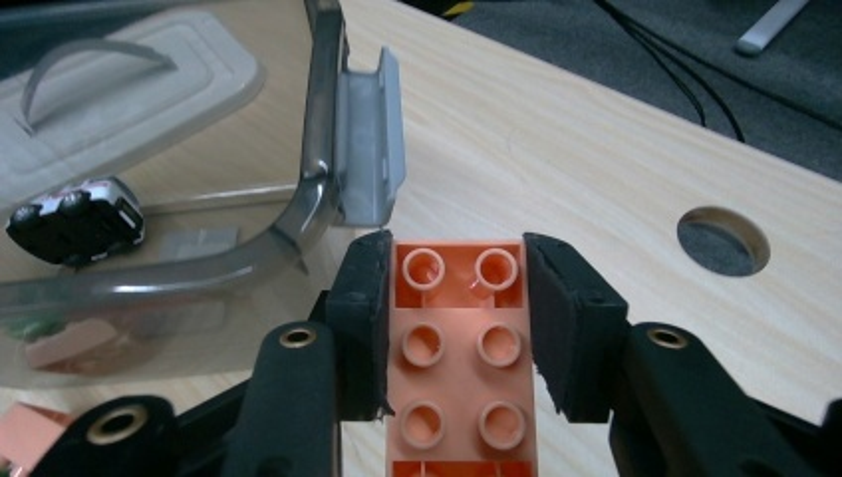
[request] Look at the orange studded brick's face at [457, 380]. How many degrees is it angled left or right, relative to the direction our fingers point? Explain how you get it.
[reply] Normal (right, down, forward): (-0.03, -0.32, -0.95)
Fingers: (-0.01, -0.31, 0.95)
Result: 3° left.
